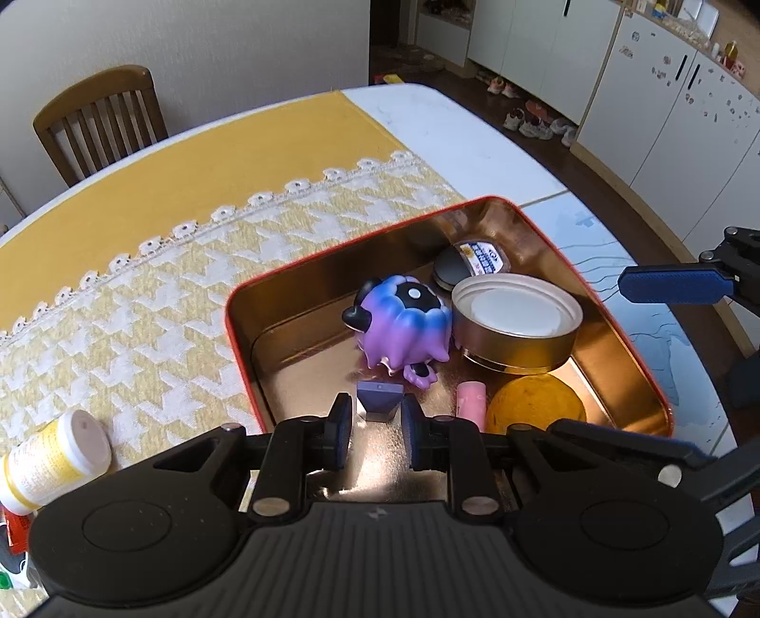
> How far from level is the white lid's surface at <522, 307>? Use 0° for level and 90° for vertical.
26°
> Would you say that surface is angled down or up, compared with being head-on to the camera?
up
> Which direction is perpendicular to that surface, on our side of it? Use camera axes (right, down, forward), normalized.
(-0.09, -0.82, -0.56)
